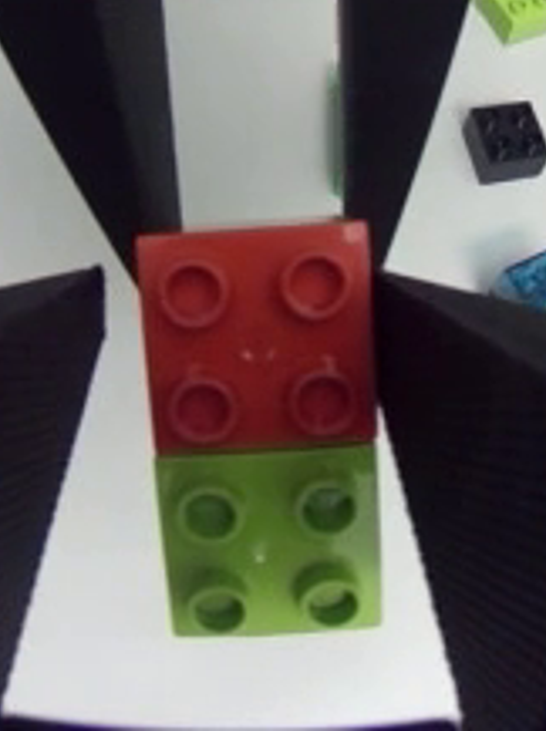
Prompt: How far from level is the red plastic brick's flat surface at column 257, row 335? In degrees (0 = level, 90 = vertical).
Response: 26 degrees

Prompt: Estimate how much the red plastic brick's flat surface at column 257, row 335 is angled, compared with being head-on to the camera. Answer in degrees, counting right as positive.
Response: 0

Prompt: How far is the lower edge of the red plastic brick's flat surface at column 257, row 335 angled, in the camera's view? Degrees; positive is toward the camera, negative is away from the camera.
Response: -7

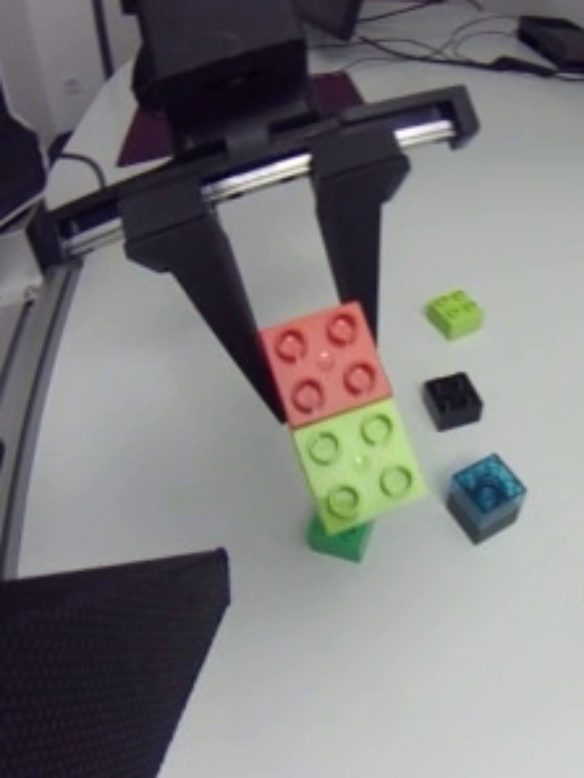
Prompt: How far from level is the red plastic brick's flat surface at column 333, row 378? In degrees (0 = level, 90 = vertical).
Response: 25 degrees

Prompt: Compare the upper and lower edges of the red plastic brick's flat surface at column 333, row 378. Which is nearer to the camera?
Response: the lower edge

